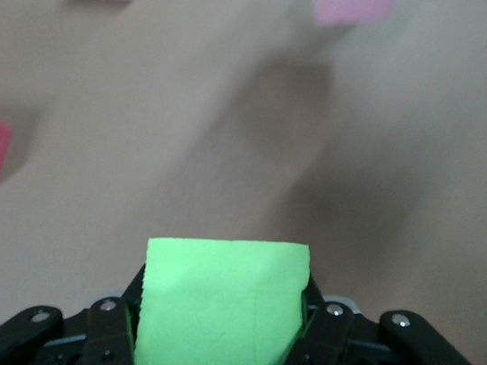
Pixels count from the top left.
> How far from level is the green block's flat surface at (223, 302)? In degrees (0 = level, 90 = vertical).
9°.
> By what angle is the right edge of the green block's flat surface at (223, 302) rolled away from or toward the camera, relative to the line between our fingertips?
4° away.
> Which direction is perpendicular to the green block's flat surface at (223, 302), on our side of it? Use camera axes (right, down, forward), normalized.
(0.04, -0.34, -0.94)
